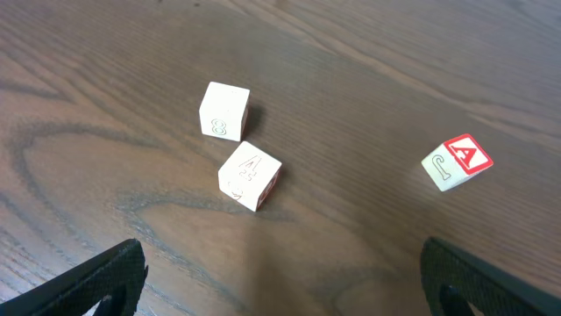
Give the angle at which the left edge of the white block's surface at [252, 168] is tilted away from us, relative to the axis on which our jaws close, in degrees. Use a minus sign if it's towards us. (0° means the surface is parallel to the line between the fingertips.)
-9
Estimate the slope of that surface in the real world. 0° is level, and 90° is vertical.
2 degrees
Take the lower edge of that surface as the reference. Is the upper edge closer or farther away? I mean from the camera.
Farther away
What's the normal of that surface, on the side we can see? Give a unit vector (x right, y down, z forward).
x=0.15, y=-0.47, z=-0.87
